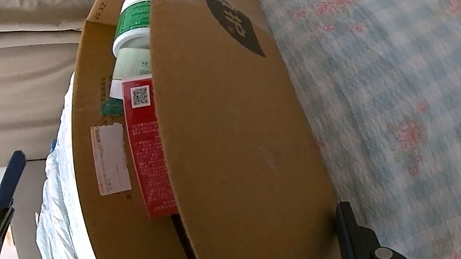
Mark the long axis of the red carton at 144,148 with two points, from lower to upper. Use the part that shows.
164,217 and 134,77
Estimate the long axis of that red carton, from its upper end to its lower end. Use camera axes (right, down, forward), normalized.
x=0.06, y=0.93, z=0.36
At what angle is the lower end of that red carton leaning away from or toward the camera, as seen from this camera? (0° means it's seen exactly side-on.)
Away from the camera by 24°
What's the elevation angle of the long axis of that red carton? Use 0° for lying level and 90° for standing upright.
21°
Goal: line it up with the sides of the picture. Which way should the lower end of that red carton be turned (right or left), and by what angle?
Turn it left by 12°
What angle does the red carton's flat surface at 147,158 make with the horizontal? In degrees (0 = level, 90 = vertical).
66°
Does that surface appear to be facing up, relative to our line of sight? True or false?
False
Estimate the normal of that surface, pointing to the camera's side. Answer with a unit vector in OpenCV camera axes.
x=0.34, y=0.32, z=-0.89
